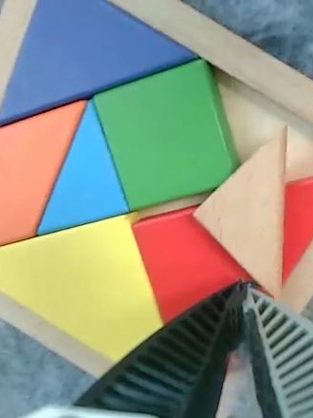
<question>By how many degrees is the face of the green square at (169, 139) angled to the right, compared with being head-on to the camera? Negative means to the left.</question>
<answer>-23</answer>
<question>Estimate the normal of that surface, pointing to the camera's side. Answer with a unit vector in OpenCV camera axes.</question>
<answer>[-0.41, 0.19, -0.89]</answer>
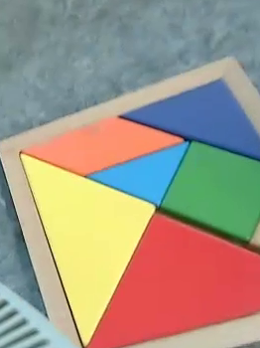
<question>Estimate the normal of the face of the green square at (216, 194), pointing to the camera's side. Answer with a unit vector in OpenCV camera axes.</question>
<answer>[0.00, -0.40, -0.91]</answer>
